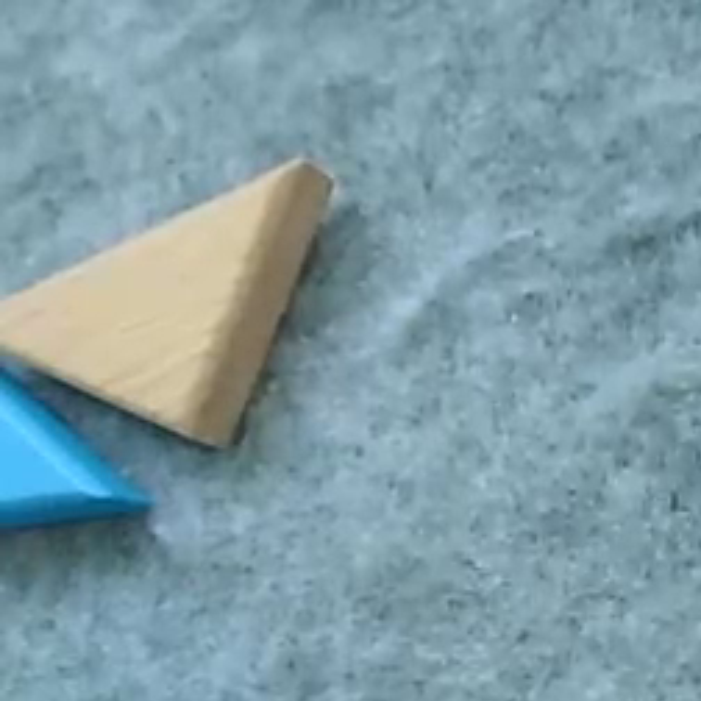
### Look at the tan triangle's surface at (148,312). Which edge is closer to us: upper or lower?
Lower.

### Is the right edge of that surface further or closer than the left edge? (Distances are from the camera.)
Closer.

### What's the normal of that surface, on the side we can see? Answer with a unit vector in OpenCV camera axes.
(-0.51, -0.27, -0.82)

